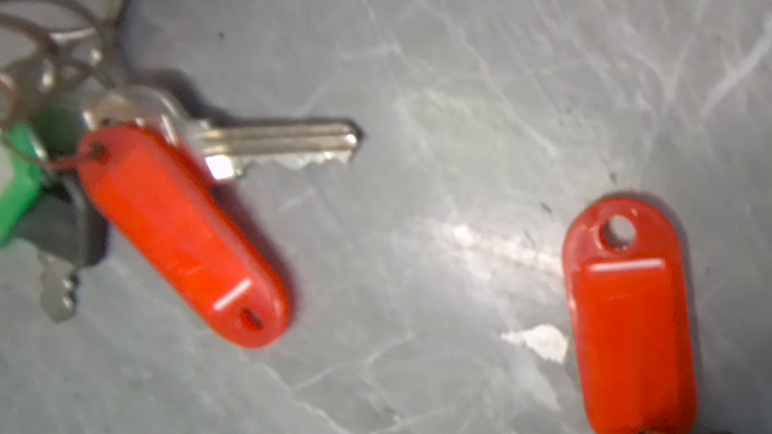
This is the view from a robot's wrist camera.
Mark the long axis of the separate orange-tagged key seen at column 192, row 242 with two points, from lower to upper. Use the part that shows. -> column 274, row 340 and column 97, row 129
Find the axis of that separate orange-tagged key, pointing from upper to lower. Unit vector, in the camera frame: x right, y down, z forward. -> (0.57, 0.82, -0.03)
